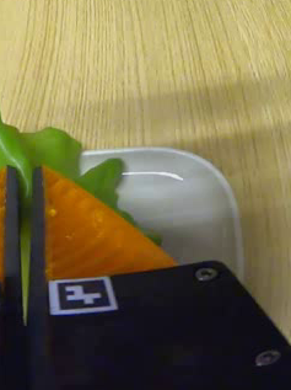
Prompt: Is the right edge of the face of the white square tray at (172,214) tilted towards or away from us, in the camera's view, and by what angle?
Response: towards by 2°

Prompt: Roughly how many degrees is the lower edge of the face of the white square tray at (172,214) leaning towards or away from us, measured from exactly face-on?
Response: towards by 14°

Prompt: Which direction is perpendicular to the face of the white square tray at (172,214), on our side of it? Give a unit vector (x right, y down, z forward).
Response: [-0.09, -0.30, -0.95]

